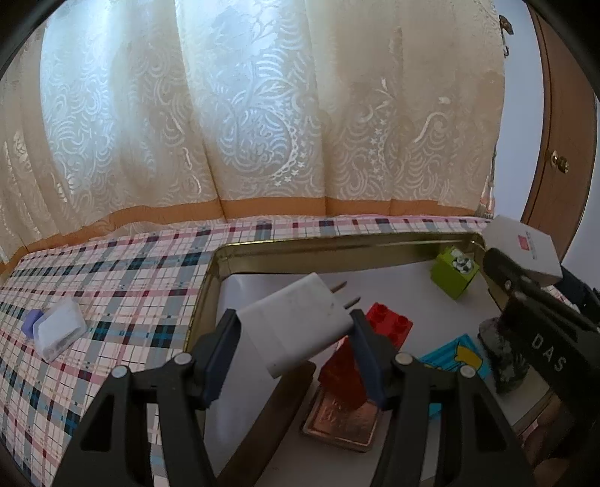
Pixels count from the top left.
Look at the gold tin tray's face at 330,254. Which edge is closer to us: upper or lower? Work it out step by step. Normal (right, down, forward): (0.13, 0.45, -0.88)
Result: The upper edge
